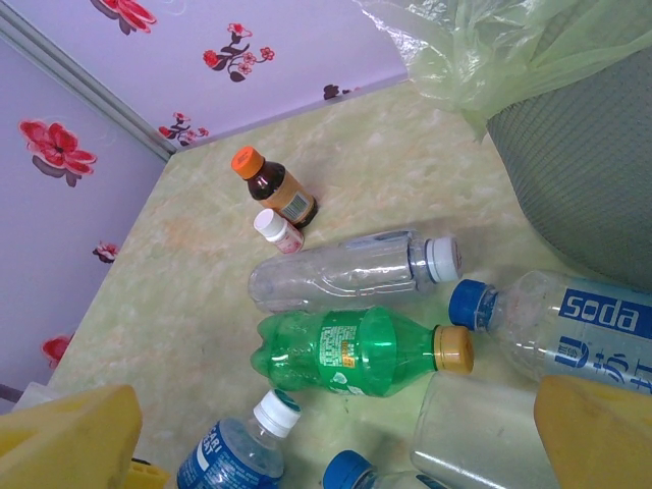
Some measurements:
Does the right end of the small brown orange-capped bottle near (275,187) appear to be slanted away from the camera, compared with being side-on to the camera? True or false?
True.

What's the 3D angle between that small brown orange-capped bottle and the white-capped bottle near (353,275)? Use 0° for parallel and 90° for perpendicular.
78°.

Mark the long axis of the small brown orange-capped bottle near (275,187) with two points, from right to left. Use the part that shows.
(312,219) and (236,154)

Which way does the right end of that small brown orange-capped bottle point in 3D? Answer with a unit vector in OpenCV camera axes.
[0.65, 0.53, 0.54]

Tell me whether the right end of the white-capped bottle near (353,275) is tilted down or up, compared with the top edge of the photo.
Up.

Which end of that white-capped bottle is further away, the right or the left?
The left end.

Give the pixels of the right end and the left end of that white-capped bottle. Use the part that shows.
(460,257) and (249,291)

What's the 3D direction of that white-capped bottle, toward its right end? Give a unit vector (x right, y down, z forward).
[0.86, -0.18, -0.49]

